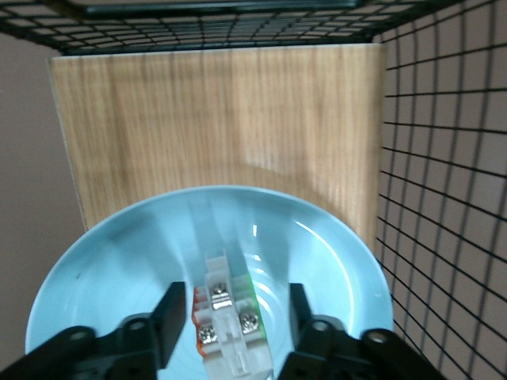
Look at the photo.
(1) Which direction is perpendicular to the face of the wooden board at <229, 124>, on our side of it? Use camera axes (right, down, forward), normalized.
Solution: x=0.13, y=0.28, z=-0.95
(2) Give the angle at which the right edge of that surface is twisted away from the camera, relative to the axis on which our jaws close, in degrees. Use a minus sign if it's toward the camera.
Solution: 8
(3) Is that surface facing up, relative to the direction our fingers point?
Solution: no
